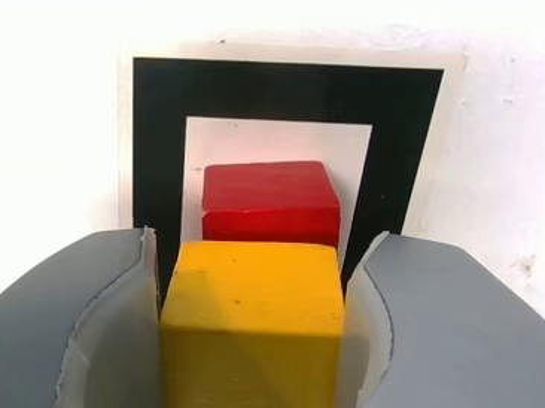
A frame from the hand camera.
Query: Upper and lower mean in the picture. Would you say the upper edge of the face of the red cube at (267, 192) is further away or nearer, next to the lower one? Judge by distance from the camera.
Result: further away
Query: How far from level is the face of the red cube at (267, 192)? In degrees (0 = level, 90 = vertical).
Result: 90 deg
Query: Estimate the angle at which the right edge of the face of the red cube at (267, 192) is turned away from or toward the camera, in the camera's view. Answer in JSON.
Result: {"direction": "away", "degrees": 2}
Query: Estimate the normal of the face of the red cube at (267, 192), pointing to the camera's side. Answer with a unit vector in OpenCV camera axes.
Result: (0.02, -0.92, -0.39)
